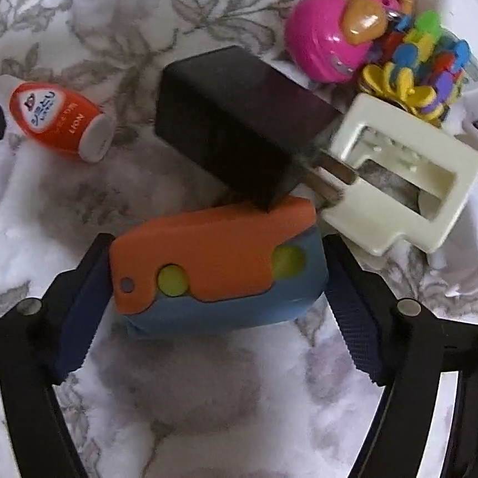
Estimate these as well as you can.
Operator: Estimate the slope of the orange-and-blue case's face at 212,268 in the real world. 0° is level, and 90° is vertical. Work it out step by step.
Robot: Normal (right, down, forward): (-0.01, 0.02, -1.00)
Up: (-0.04, -0.11, -0.99)
Result: 7 degrees
